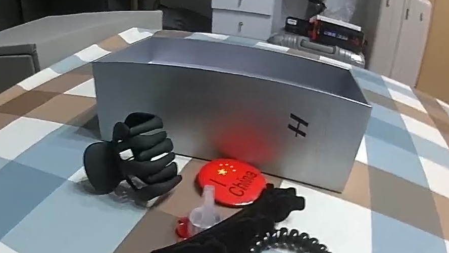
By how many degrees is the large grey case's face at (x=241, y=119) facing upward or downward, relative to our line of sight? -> 23 degrees downward.
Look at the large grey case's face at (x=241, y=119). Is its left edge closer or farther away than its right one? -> Farther away.
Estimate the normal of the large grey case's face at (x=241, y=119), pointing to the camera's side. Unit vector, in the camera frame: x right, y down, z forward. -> x=-0.22, y=0.40, z=-0.89
